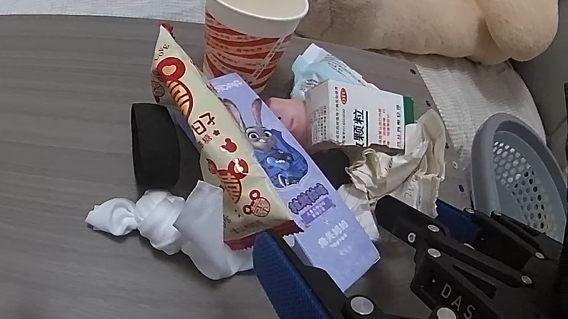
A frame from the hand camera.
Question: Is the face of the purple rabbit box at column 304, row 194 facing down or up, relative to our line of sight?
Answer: Up

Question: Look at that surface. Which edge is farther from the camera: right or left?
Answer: Right

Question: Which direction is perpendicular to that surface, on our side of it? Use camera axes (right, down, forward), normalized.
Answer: [0.40, -0.55, -0.73]

